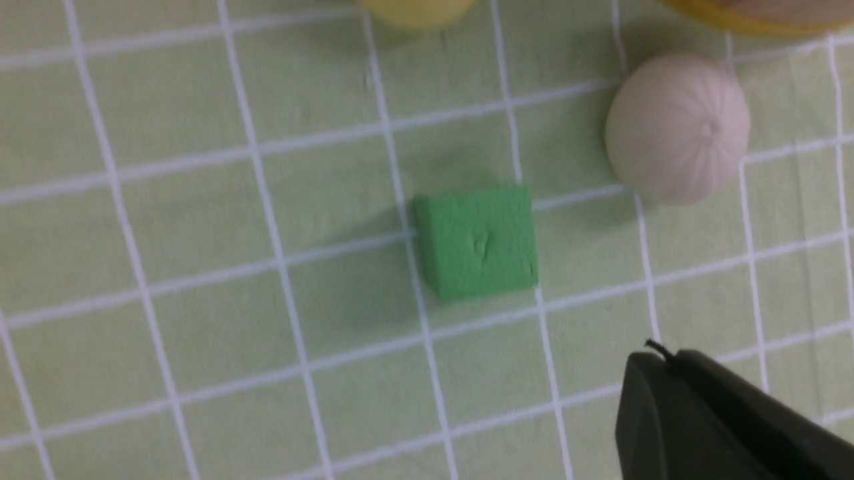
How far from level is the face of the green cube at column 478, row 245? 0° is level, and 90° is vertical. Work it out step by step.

Normal (right, down, forward): [0.16, 0.09, -0.98]
Up: [0.17, 0.09, -0.98]
Result: 1°

